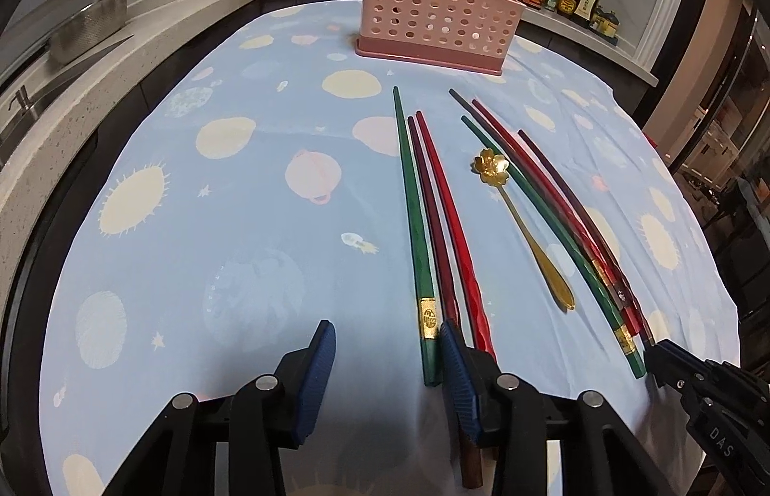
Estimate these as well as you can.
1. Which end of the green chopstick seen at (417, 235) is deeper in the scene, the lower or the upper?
The upper end.
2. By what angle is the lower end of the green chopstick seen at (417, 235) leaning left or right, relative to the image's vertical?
7° right.
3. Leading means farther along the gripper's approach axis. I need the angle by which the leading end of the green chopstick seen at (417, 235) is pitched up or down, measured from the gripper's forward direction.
43° up.
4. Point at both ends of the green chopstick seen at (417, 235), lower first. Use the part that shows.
(434, 386) and (395, 86)
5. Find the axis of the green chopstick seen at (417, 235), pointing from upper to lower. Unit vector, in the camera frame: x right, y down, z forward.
x=0.05, y=0.85, z=-0.53
